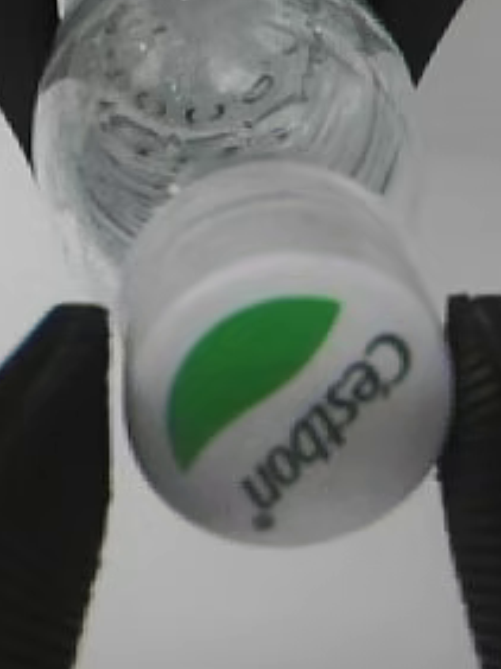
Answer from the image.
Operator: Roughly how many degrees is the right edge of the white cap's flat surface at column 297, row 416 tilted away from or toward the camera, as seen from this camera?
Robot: Away from the camera by 8 deg
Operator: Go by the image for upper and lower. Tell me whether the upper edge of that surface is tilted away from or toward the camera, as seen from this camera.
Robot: Toward the camera
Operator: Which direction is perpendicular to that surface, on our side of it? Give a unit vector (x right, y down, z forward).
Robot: x=0.08, y=0.45, z=-0.89
